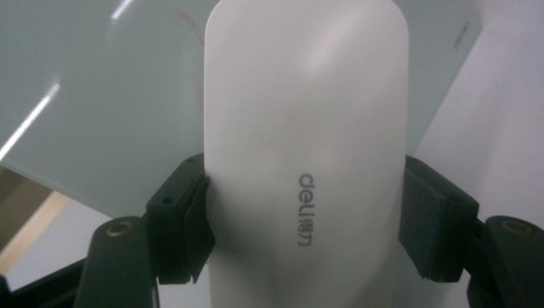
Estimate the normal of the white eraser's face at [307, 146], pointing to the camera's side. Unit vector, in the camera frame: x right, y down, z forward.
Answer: [-0.02, 0.10, -0.99]
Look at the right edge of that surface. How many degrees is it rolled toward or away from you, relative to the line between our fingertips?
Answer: 1° toward me
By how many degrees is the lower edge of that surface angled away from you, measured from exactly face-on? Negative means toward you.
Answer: 4
